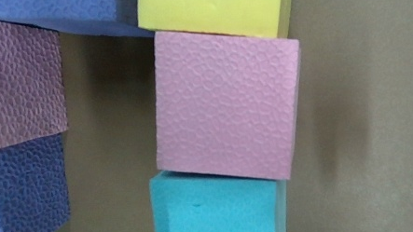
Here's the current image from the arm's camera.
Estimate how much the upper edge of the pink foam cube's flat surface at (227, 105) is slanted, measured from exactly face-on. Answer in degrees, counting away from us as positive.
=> -4
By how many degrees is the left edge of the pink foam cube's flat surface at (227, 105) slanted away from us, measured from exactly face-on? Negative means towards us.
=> 12
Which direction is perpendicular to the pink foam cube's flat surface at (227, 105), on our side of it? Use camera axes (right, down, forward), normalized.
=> x=-0.26, y=0.10, z=-0.96
